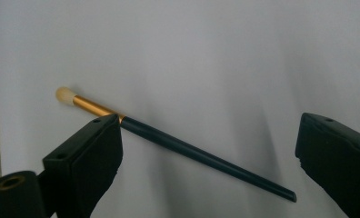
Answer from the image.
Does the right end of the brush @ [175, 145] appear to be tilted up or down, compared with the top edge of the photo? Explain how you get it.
Ends: right [296, 198]; left [56, 91]
Result: Down.
